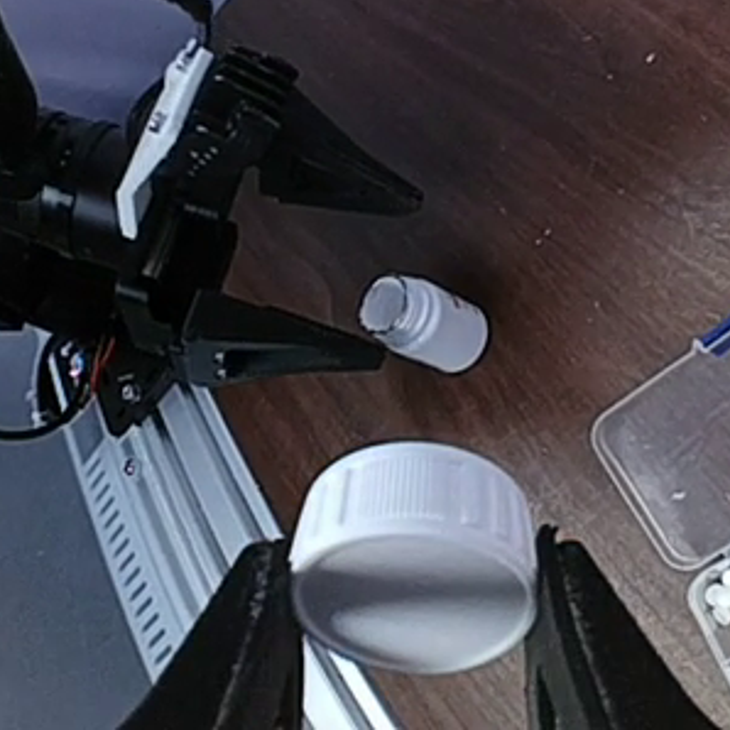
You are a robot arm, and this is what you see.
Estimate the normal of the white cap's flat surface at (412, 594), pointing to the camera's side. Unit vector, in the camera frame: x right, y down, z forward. (-0.07, 0.56, -0.83)
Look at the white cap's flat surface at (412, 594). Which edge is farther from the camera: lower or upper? lower
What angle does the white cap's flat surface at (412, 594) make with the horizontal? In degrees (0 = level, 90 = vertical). 59 degrees
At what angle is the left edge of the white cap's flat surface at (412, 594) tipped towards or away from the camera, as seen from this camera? 2 degrees away
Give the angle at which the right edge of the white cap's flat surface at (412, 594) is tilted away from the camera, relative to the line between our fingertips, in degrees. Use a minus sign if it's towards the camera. -1
